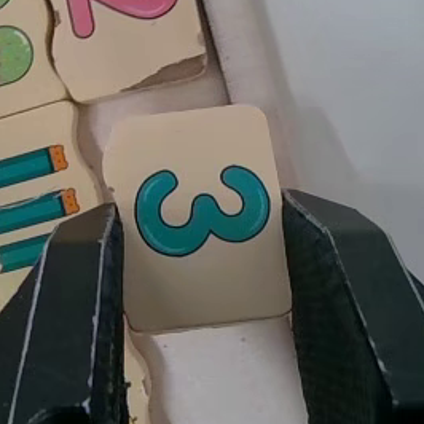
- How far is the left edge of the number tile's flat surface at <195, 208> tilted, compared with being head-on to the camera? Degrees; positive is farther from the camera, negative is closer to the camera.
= 2
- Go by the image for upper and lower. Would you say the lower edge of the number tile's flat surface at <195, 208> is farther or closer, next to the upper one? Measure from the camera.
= closer
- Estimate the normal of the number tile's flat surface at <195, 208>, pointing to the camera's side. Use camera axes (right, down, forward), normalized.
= x=-0.01, y=-0.27, z=-0.96
